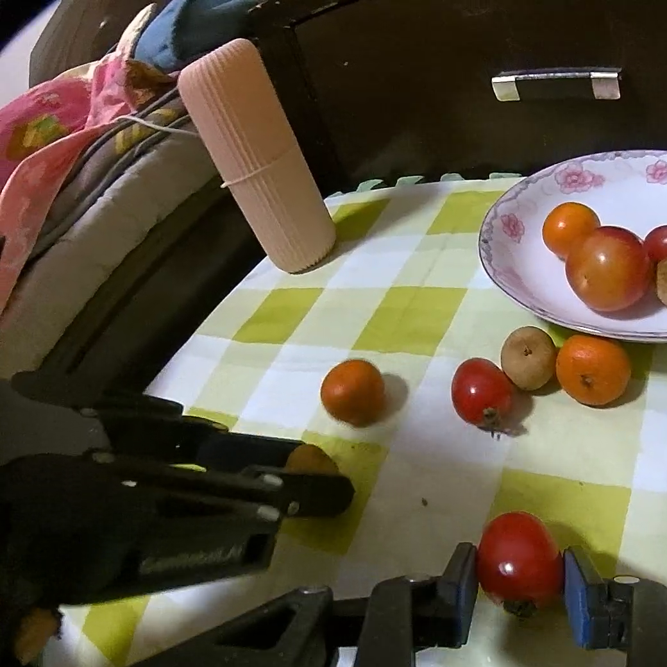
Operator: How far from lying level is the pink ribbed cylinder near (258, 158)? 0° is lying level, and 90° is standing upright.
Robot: 87 degrees
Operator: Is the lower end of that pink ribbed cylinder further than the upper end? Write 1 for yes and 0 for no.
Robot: 1
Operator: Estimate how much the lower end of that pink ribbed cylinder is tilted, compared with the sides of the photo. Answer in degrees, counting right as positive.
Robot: 26
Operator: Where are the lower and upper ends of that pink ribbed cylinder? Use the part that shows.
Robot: (312, 264) and (210, 52)
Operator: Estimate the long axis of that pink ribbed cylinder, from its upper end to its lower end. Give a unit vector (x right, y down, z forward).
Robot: x=0.43, y=0.70, z=0.57
